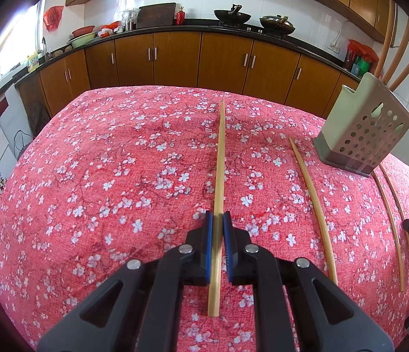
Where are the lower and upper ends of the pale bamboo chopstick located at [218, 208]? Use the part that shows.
[213, 316] and [222, 98]

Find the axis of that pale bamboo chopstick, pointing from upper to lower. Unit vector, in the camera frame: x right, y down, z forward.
[-0.09, 0.78, -0.61]

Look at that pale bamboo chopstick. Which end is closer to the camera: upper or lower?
lower

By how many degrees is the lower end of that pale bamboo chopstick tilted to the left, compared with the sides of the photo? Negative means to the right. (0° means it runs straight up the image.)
3

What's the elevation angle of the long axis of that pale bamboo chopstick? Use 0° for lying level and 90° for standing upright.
1°

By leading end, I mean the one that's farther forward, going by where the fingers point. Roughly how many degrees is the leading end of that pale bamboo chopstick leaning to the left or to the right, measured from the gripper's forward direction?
4° right

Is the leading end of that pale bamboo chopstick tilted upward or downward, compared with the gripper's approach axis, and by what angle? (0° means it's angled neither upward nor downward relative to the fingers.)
37° up

